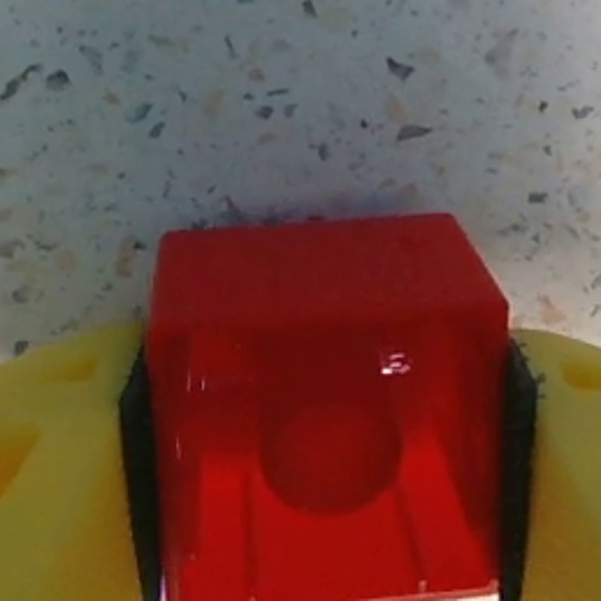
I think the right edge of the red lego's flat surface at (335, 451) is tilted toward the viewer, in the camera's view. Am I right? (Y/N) N
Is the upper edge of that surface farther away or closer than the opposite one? Closer.
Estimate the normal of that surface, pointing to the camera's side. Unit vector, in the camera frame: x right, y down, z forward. [0.10, 0.28, -0.95]
